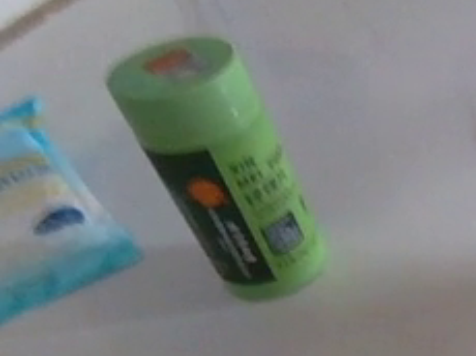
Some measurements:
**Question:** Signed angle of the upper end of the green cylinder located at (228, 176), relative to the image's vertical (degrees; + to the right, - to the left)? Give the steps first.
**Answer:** Ends: upper (161, 44); lower (288, 294)
Result: -27

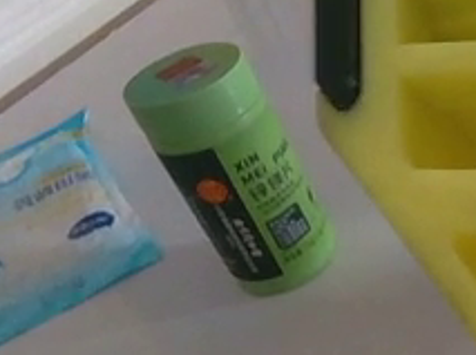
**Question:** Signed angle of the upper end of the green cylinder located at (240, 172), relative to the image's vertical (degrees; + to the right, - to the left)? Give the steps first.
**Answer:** Ends: upper (175, 54); lower (301, 283)
Result: -29

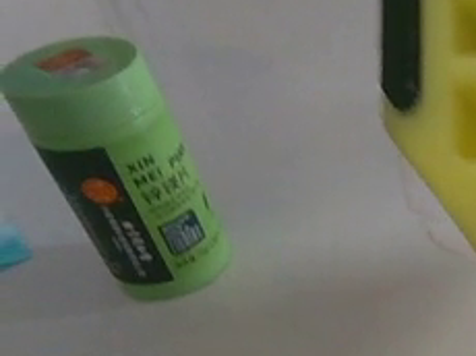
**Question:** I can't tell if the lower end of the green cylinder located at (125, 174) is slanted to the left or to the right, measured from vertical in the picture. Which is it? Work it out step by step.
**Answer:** Ends: lower (184, 294); upper (58, 42)
Result: Right.

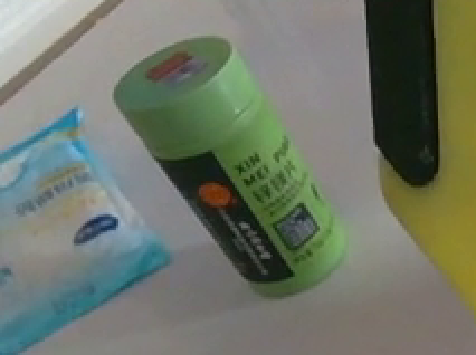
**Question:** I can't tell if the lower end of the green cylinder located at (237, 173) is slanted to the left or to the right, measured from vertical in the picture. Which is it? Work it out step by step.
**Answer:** Ends: lower (313, 284); upper (156, 53)
Result: Right.

